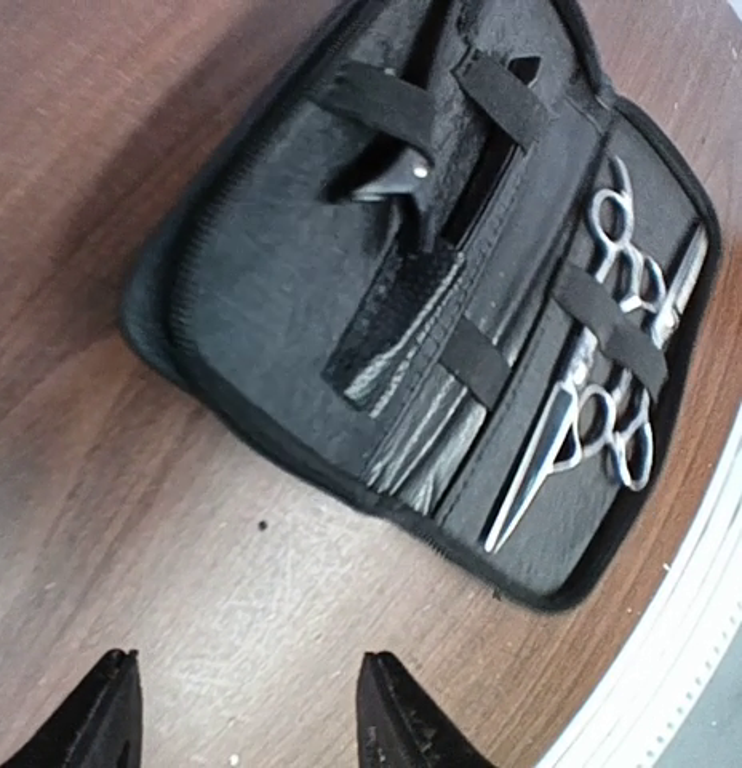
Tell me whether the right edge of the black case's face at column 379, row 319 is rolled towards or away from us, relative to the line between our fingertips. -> away from us
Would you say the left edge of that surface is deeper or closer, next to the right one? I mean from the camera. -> closer
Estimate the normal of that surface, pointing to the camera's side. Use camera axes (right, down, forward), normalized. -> (0.48, 0.11, -0.87)
